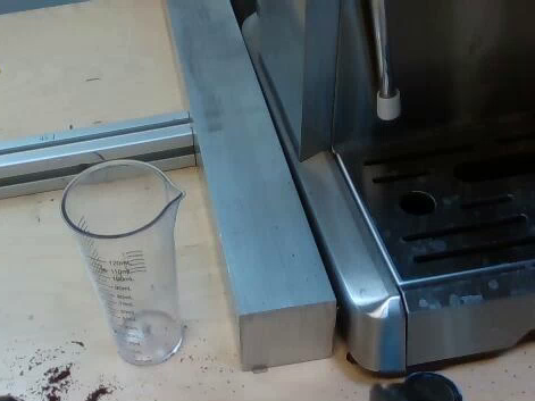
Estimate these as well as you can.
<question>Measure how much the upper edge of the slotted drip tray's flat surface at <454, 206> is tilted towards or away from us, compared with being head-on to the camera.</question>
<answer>away by 48 deg</answer>
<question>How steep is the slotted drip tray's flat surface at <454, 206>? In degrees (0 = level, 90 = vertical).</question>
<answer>1 deg</answer>
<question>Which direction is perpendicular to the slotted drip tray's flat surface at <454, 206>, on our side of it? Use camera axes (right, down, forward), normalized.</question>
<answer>(0.00, -0.74, -0.67)</answer>
